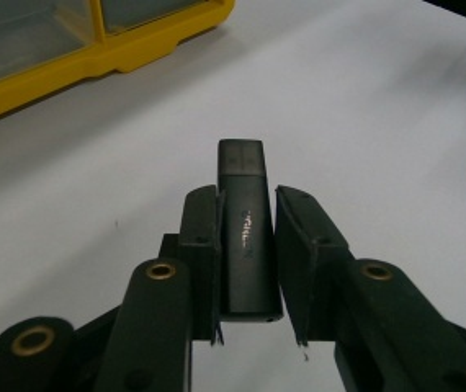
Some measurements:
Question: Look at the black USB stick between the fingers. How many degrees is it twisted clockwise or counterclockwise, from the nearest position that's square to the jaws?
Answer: 1 degree CCW.

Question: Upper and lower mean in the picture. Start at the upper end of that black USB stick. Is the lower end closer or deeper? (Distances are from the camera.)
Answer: Closer.

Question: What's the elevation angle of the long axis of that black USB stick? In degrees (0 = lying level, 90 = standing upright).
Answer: 12 degrees.

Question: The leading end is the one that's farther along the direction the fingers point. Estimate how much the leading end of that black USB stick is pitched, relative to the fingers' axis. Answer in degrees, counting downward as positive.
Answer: -48

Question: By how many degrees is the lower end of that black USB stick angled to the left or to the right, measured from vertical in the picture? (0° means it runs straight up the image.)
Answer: 3 degrees right.

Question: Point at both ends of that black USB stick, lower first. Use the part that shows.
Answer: (253,321) and (242,139)

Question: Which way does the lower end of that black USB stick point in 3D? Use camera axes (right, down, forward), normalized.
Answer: [0.04, 0.91, -0.42]

